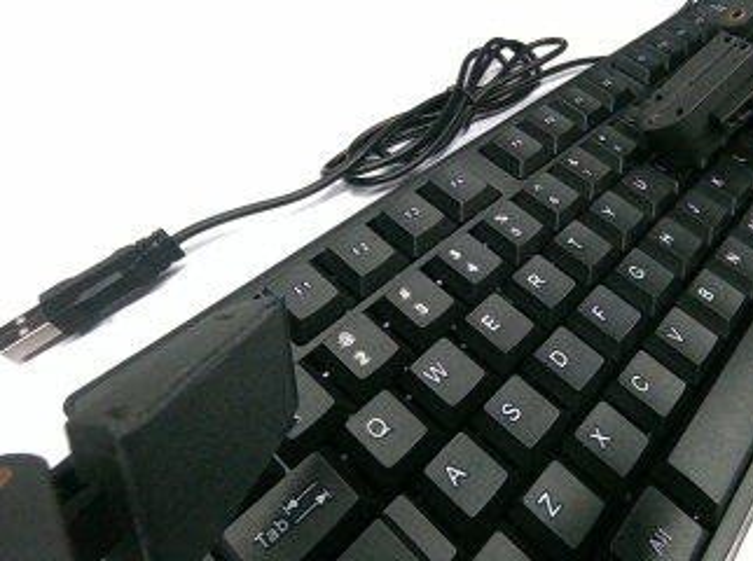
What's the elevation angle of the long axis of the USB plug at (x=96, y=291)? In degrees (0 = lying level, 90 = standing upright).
7°.
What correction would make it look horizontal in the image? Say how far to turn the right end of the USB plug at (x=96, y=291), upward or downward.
Turn it 33° down.
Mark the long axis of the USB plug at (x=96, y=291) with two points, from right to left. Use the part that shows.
(x=175, y=240) and (x=1, y=352)
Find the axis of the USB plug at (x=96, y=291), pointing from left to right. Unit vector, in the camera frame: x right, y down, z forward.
(0.73, -0.63, 0.26)
